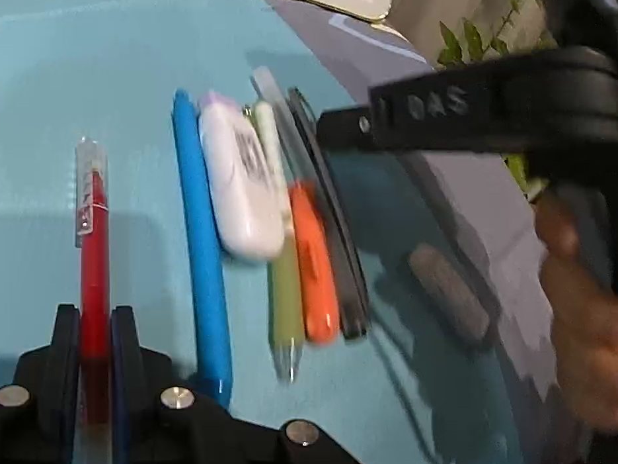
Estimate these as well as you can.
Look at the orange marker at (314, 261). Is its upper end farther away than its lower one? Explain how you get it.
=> Ends: upper (297, 180); lower (325, 344)
Axis, lower to upper (right, down, forward): (-0.18, -0.85, 0.49)
Result: Yes.
